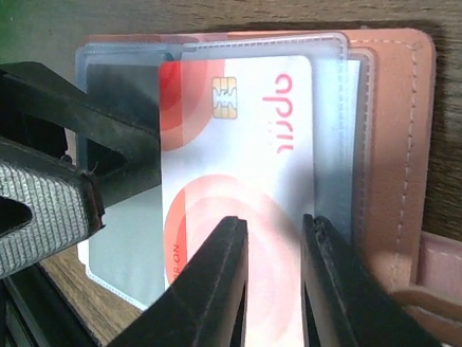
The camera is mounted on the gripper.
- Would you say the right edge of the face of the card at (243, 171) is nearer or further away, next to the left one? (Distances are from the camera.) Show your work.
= Normal (right, down, forward): (-0.68, 0.20, -0.71)
Result: nearer
